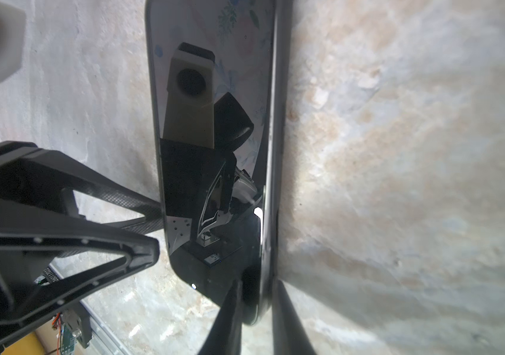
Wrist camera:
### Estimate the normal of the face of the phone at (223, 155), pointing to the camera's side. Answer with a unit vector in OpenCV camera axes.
[-0.46, 0.20, -0.87]

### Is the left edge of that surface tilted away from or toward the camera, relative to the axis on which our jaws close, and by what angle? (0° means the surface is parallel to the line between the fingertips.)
26 degrees away

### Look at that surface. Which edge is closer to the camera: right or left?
Right

